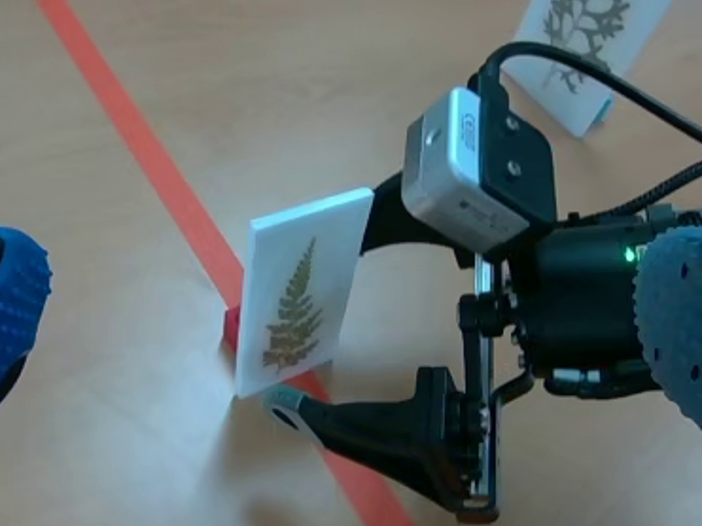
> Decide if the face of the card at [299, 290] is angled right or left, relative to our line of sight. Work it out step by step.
Normal (right, down, forward): (0.51, 0.68, -0.52)
Result: right
